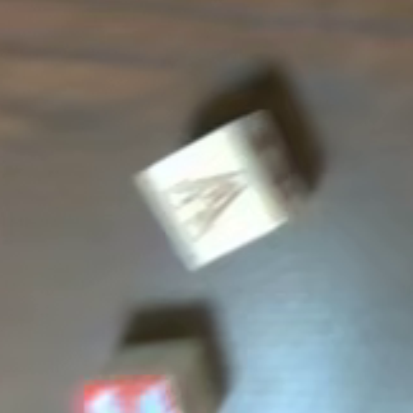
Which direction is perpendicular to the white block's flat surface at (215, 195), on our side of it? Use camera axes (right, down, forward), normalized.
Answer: x=-0.33, y=0.20, z=-0.92
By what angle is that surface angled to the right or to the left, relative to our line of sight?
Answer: 19° left
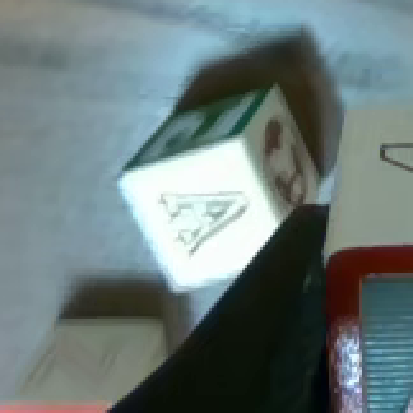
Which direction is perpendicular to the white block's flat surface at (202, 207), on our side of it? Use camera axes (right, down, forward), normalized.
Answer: x=-0.31, y=0.50, z=-0.81
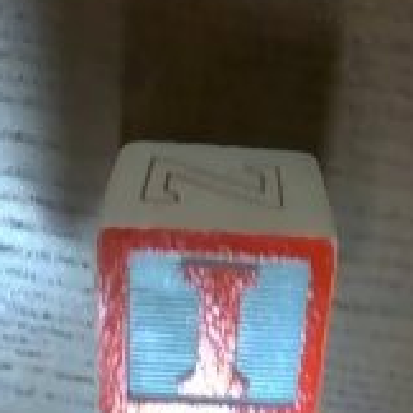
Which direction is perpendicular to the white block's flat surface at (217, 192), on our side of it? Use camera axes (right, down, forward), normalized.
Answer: x=0.04, y=-0.91, z=-0.41
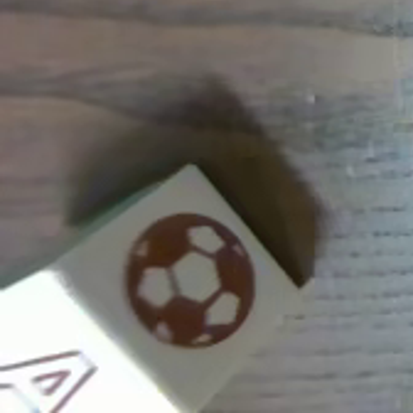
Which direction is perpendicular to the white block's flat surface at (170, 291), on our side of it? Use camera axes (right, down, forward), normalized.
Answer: x=0.61, y=-0.32, z=-0.72
